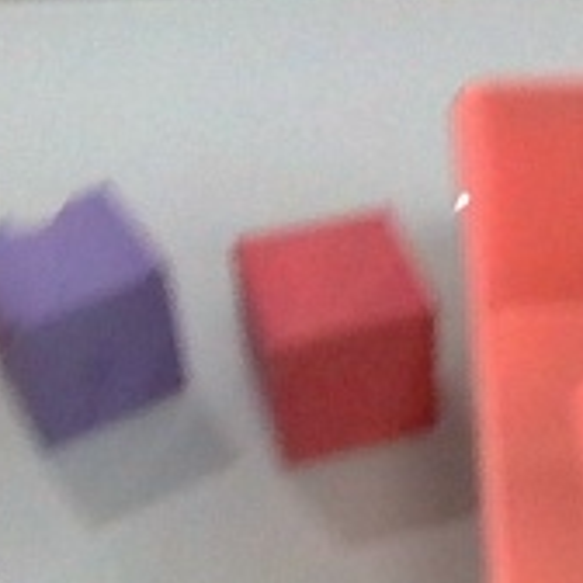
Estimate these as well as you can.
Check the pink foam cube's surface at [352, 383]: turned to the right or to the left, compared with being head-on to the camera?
Right

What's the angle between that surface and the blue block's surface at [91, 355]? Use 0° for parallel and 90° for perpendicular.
14°

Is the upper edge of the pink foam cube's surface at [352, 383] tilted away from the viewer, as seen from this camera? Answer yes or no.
No

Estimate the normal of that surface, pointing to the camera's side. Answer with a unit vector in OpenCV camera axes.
(0.22, 0.63, -0.74)

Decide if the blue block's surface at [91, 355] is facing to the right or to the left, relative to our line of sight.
Right

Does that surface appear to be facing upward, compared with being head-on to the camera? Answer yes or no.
No

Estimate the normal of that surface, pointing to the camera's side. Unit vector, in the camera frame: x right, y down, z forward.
(0.45, 0.57, -0.68)

